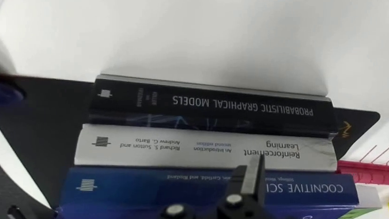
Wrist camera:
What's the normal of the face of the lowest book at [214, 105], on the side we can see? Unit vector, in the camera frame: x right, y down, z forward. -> (0.11, -0.51, -0.85)
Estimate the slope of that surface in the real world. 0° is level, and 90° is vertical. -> 86 degrees
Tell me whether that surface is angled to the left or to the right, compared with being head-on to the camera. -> To the right
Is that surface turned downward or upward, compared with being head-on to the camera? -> Upward
